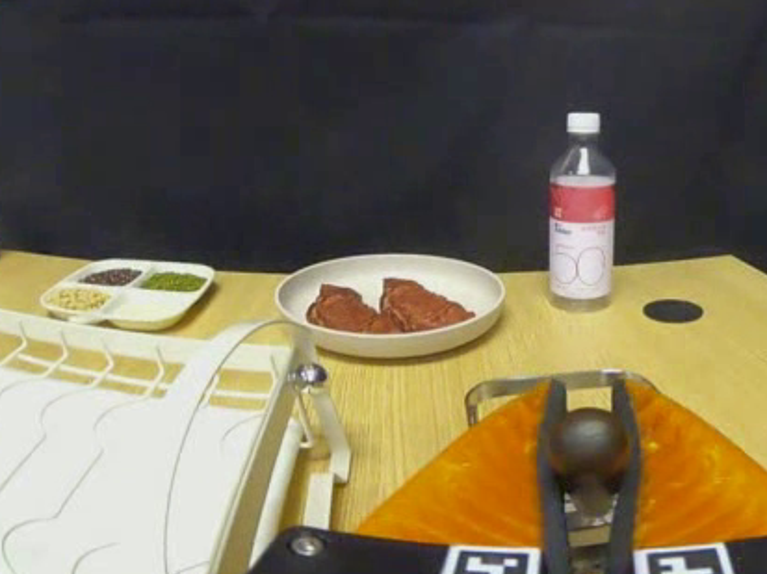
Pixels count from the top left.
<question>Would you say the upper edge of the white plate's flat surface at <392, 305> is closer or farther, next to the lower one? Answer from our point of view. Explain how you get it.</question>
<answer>Normal (right, down, forward): x=-0.07, y=-0.91, z=-0.42
Result: Farther</answer>
